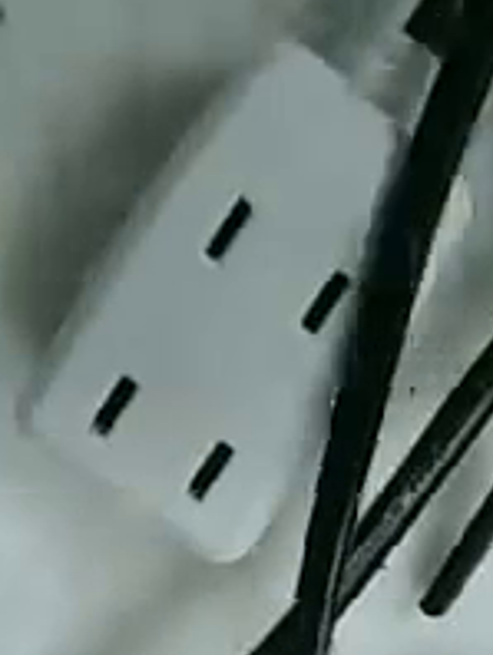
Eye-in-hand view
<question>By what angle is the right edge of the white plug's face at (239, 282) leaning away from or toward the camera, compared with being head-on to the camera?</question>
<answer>3° toward</answer>
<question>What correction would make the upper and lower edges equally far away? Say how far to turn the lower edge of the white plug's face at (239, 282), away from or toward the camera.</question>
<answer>Turn it 3° toward the camera</answer>
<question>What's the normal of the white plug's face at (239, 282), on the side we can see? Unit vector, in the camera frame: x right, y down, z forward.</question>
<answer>(-0.05, 0.08, -1.00)</answer>
